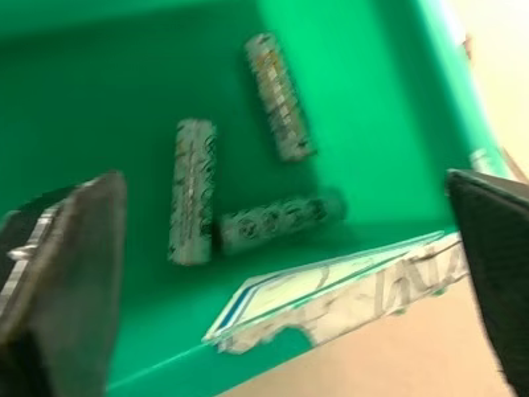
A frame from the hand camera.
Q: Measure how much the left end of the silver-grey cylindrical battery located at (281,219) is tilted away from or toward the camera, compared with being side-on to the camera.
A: 29° toward
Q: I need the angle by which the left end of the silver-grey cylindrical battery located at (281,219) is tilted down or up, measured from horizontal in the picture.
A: 16° down
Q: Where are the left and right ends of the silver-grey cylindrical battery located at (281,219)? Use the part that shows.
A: (218,236) and (345,201)
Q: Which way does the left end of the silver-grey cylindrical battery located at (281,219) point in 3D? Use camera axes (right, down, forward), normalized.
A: (-0.86, 0.22, -0.45)
